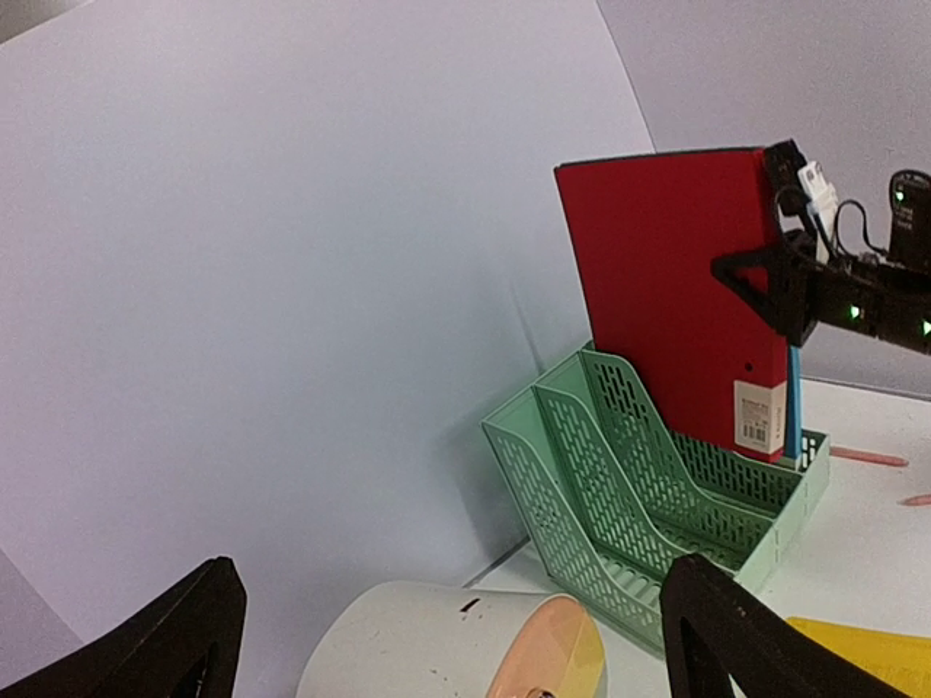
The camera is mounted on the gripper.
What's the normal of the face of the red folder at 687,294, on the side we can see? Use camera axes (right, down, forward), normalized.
x=-0.80, y=0.47, z=-0.38
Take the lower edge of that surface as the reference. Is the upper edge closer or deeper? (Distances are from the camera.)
closer
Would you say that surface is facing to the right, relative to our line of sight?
no
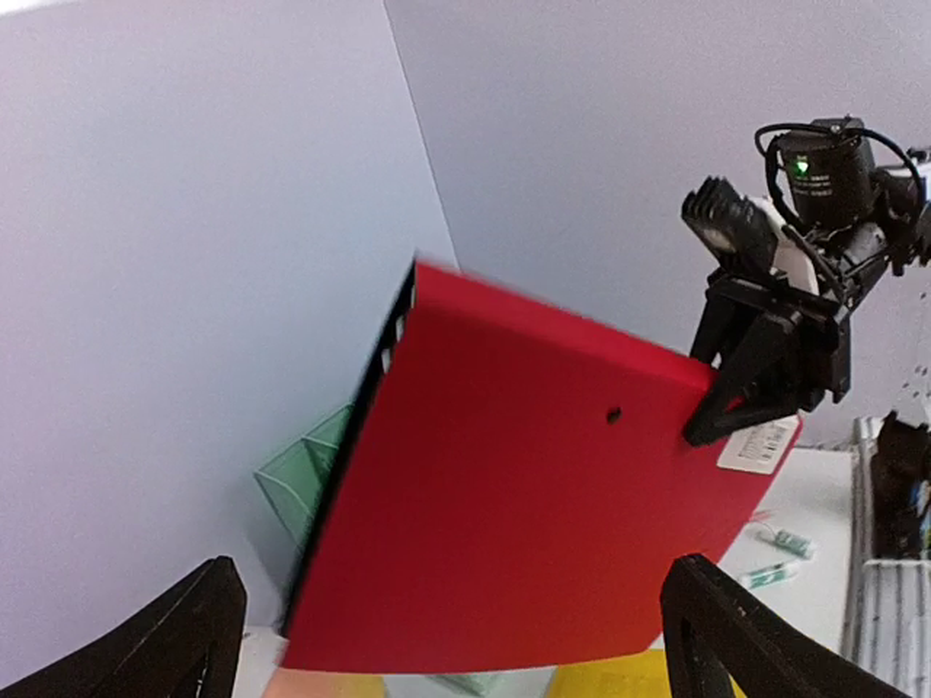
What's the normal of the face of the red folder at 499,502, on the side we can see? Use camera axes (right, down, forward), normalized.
x=0.31, y=0.39, z=-0.87
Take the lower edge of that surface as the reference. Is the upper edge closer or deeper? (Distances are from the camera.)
closer
